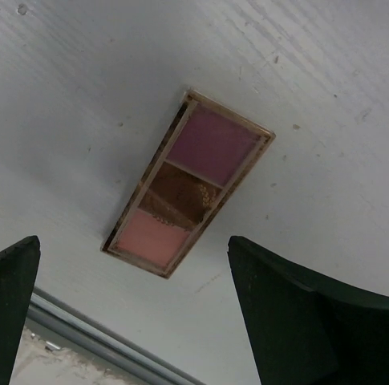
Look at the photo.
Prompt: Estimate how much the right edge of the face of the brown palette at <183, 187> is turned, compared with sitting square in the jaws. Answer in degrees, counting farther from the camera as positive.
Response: -6

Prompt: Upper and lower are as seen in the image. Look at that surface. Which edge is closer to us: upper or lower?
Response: upper

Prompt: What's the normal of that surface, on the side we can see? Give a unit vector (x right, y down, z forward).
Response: (0.07, 0.49, -0.87)

